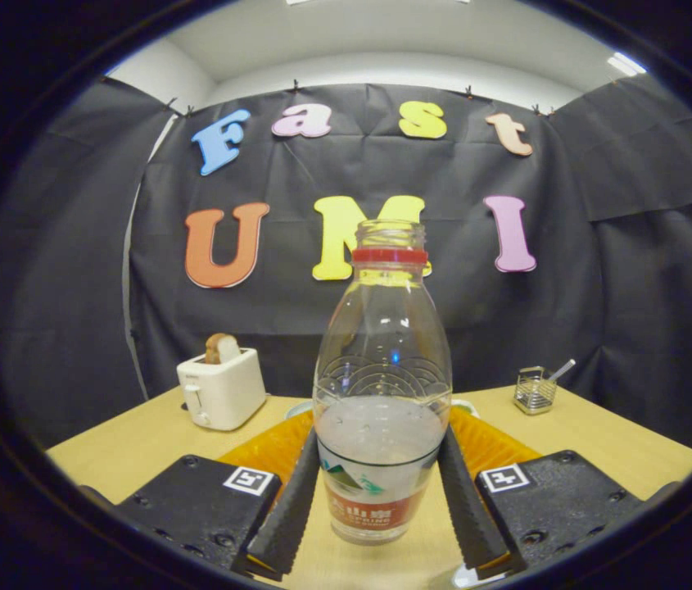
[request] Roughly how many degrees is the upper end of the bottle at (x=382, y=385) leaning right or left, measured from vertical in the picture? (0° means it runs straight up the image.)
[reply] Right by 4°
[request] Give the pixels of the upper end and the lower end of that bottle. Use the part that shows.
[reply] (x=392, y=219) and (x=368, y=544)
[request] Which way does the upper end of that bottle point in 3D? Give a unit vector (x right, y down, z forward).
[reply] (0.07, -0.99, 0.12)
